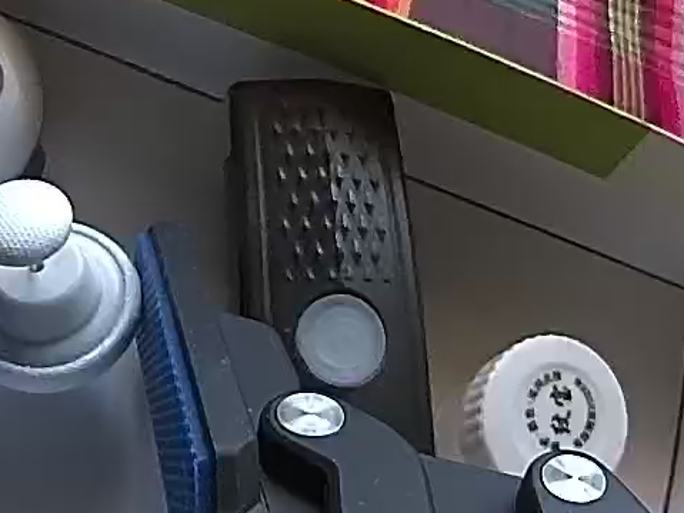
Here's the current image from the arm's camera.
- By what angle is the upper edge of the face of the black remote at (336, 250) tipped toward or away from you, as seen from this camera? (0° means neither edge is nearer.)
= 24 deg away from me
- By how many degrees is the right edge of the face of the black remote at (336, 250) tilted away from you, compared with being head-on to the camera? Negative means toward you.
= 20
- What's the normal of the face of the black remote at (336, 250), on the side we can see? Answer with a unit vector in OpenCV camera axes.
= [0.33, -0.38, -0.86]
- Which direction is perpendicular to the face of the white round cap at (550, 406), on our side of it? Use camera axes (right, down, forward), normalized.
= [0.28, -0.41, -0.87]
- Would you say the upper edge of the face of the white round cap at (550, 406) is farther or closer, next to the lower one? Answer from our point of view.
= Farther
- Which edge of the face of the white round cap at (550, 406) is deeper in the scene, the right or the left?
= The right edge
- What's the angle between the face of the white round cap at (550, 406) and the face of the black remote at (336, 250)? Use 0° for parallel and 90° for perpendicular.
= 3 deg
